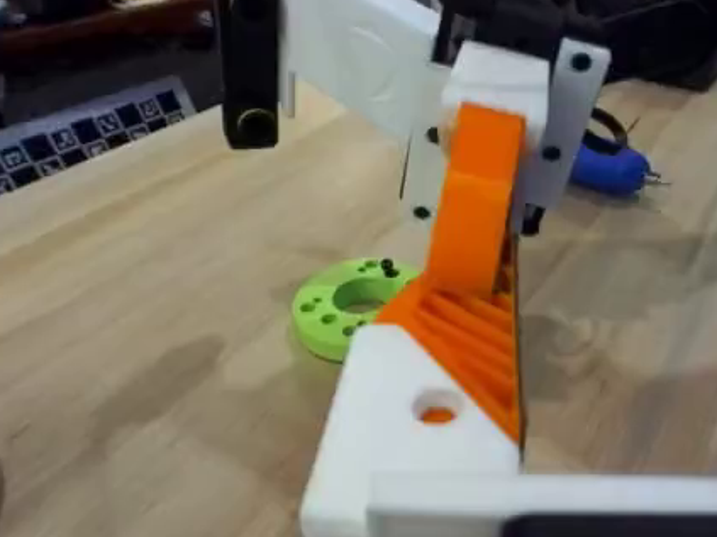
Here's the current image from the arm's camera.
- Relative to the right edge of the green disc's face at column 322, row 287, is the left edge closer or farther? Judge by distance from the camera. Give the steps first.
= Normal (right, down, forward): [-0.14, -0.79, -0.59]
Result: farther
